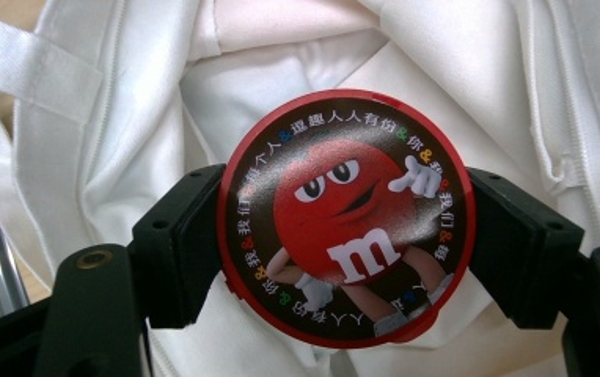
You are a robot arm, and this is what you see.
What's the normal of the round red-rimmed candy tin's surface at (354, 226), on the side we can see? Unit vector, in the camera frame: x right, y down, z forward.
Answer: (-0.07, -0.05, -1.00)
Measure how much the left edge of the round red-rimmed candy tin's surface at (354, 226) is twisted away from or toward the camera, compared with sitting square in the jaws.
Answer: Away by 1°.
